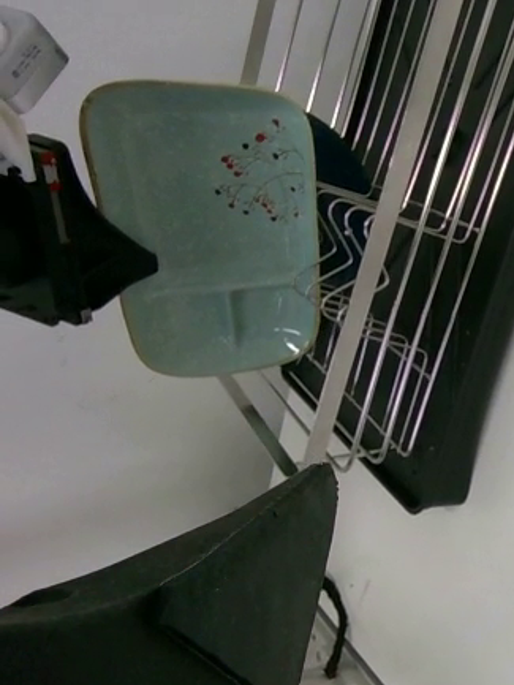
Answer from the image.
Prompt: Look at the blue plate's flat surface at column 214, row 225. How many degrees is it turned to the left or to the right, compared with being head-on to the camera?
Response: to the right by 6°

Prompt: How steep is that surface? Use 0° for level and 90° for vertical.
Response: 83°

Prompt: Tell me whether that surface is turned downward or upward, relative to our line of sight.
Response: downward

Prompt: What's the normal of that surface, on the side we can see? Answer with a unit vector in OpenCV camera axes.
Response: (0.17, 0.36, -0.92)

